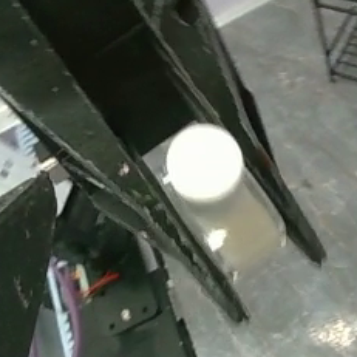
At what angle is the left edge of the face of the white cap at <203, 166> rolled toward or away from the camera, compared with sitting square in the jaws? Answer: Away by 4 degrees.
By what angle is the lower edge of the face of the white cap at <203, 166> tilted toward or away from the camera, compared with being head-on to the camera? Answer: Toward by 38 degrees.
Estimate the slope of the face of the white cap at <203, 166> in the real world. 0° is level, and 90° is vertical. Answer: 15 degrees.
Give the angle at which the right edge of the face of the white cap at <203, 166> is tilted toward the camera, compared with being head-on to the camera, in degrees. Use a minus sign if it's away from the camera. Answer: 7
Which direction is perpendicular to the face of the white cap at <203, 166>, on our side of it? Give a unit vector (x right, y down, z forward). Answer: x=-0.13, y=-0.59, z=-0.80
